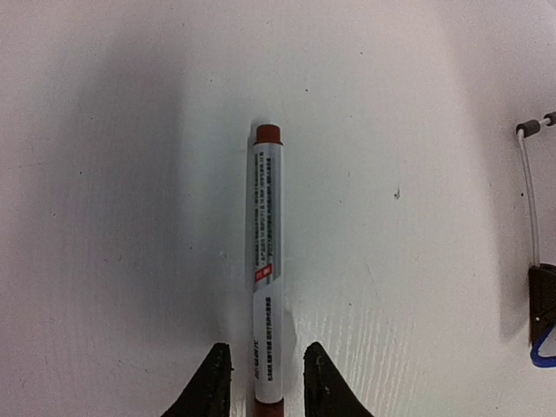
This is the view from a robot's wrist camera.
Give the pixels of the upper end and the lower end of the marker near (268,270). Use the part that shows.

(267,124) and (269,416)

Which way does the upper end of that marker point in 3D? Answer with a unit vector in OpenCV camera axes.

[-0.01, -0.99, 0.11]

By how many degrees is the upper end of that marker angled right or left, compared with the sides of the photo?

0 degrees

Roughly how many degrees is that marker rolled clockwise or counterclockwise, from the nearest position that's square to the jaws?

0 degrees

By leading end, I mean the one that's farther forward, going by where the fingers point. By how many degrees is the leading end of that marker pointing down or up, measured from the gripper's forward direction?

up by 57 degrees

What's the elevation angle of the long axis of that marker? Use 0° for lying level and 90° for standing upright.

2 degrees

